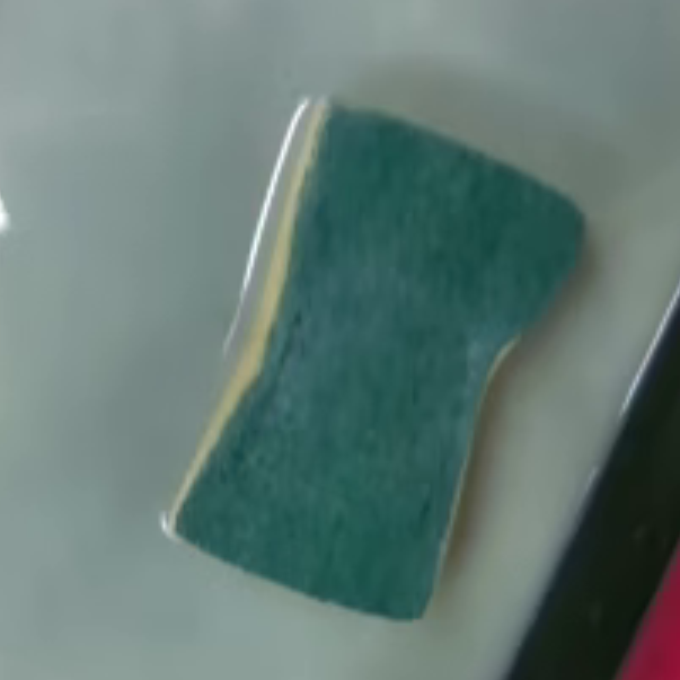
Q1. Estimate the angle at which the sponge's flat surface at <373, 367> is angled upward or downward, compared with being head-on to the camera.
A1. 6 deg downward

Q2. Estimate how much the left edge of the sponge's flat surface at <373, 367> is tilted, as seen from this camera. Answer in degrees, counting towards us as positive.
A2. 3

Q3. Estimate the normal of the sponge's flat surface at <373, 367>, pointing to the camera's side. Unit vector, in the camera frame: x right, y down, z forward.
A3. x=0.03, y=0.07, z=-1.00

